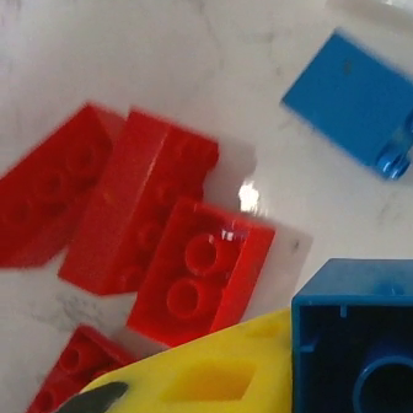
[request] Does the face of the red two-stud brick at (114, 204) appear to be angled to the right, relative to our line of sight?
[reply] No
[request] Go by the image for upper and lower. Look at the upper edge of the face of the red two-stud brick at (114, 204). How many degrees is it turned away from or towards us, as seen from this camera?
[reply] Away by 8°
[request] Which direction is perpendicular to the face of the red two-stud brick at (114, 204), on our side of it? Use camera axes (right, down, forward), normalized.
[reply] [-0.52, -0.09, -0.85]
